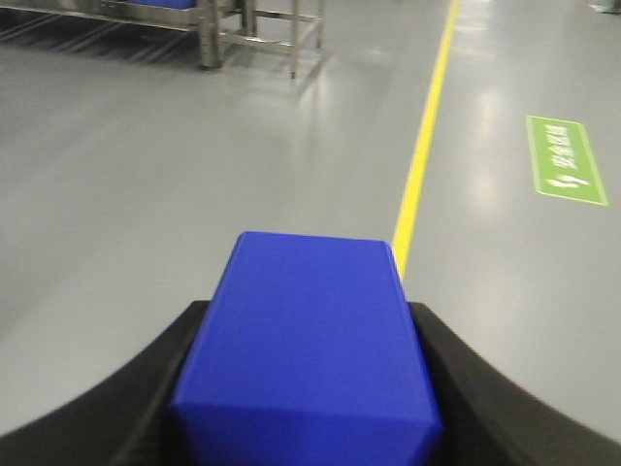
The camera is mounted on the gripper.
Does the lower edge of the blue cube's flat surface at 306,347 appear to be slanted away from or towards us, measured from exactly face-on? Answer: towards us
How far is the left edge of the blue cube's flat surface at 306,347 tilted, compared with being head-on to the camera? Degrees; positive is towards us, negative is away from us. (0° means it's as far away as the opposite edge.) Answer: 5
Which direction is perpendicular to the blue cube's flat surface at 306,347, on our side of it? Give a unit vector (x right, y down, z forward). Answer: [0.06, -0.88, -0.47]
